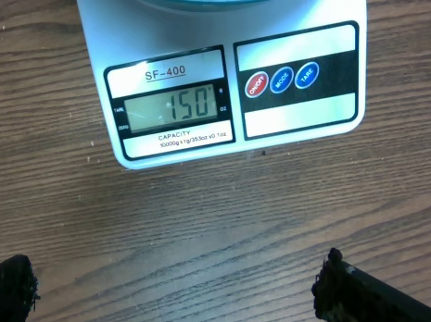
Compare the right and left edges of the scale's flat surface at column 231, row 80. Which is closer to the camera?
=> The left edge
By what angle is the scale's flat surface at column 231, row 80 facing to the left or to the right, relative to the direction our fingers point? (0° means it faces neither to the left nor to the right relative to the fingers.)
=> To the right by 1°
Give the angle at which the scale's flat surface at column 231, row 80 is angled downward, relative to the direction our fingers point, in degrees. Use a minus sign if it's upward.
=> -8
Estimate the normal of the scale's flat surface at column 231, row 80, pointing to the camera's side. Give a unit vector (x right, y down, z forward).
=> (0.11, 0.30, -0.95)
